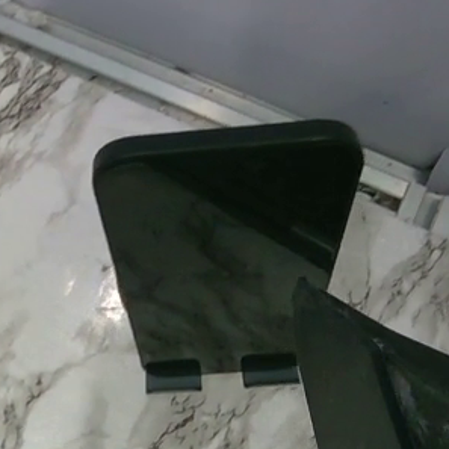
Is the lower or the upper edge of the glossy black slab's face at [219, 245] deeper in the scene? The lower edge
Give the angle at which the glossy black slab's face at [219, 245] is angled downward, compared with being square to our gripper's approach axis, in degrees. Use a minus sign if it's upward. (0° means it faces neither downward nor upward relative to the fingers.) 7
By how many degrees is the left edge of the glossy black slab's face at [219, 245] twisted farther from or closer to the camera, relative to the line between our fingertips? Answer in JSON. {"direction": "closer", "degrees": 2}
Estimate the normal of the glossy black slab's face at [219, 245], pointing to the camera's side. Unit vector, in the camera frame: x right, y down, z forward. (0.11, 0.84, -0.53)
